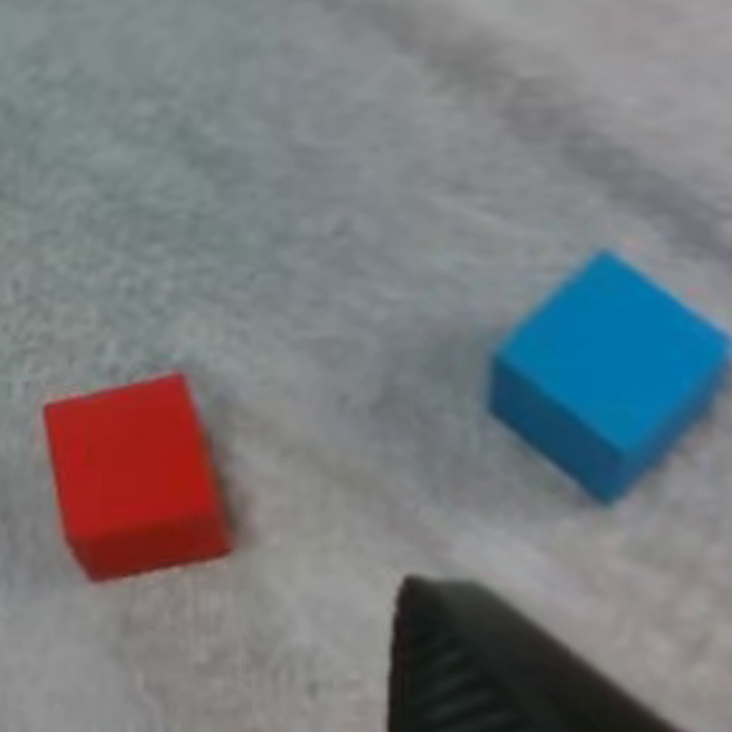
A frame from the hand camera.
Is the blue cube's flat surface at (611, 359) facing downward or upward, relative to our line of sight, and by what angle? 23° up
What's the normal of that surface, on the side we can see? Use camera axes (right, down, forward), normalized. (-0.02, -0.39, -0.92)
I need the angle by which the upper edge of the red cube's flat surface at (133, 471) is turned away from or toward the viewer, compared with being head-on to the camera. 20° away
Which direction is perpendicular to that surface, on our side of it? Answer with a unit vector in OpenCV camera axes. (0.01, -0.40, -0.92)
